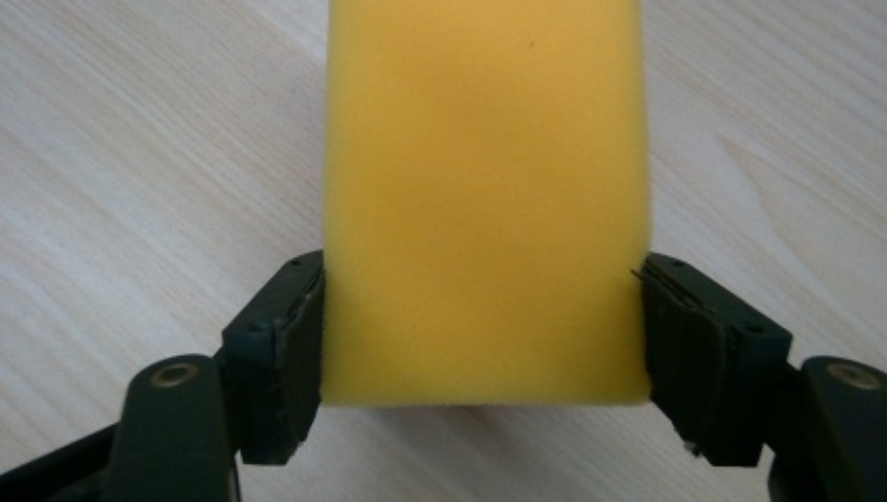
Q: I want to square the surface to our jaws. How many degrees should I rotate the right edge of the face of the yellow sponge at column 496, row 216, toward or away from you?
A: turn it 1° away from me
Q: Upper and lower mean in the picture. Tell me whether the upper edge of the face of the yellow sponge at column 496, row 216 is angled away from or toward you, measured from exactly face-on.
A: away
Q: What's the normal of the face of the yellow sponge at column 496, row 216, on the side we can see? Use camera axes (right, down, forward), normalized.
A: x=-0.01, y=-0.07, z=-1.00
